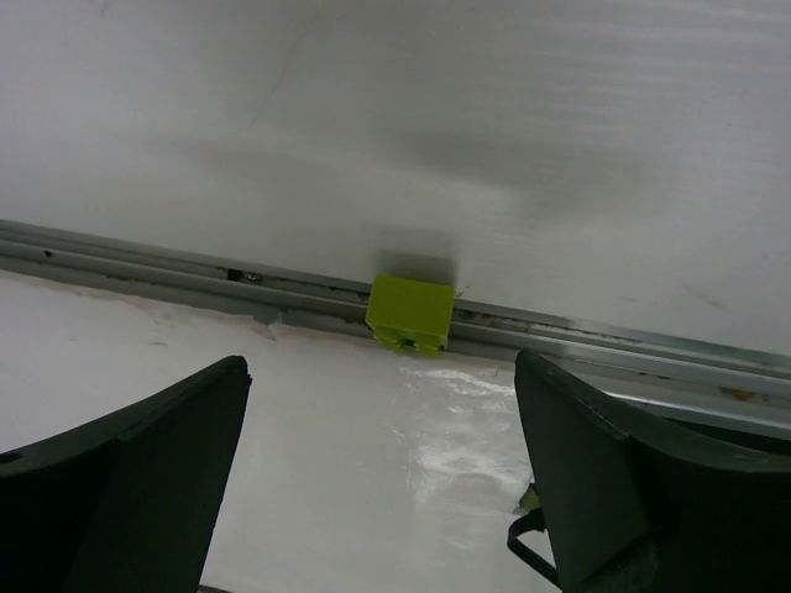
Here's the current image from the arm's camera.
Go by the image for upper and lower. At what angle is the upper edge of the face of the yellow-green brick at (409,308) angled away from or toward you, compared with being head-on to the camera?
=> away from me by 7 deg
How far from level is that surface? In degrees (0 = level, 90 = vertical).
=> 48 deg
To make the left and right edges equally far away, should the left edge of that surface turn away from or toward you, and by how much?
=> turn it toward me by 4 deg
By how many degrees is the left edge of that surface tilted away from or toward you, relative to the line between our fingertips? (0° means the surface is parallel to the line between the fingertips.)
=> away from me by 5 deg
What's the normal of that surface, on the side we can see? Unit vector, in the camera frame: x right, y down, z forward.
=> (-0.10, -0.15, -0.98)
